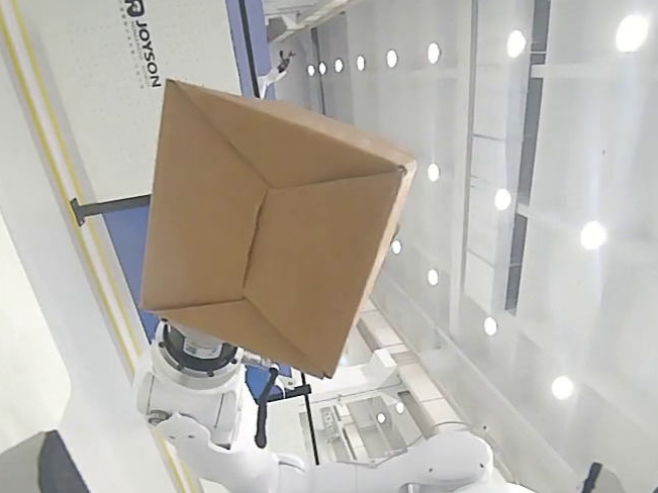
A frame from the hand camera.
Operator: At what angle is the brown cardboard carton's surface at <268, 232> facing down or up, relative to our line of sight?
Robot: down by 7°
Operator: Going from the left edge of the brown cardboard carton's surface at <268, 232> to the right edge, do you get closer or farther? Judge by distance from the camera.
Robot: closer
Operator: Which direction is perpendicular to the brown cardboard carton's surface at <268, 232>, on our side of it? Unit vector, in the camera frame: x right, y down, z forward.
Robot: x=-0.21, y=0.14, z=-0.97
